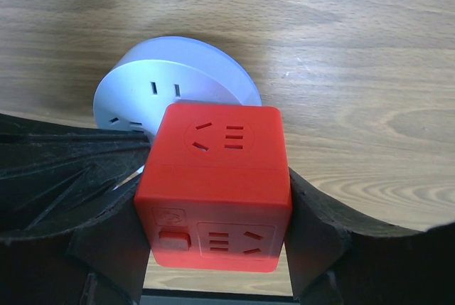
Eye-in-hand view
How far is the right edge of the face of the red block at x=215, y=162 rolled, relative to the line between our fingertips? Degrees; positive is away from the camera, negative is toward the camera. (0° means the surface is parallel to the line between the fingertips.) 1
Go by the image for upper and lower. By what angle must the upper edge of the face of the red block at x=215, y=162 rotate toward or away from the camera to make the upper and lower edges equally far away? turn it toward the camera by 41°
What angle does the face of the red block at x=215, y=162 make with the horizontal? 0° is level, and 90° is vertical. 81°
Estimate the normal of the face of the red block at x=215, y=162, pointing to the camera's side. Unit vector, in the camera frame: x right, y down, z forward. (0.00, -0.68, -0.73)
